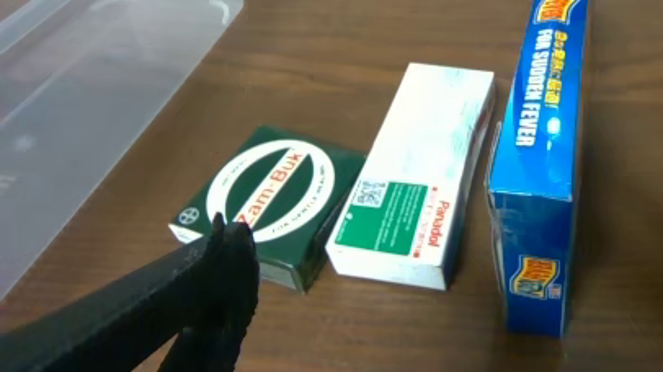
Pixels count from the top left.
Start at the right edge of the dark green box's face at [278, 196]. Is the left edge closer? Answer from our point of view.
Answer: No
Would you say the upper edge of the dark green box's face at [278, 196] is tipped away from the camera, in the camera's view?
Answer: Yes
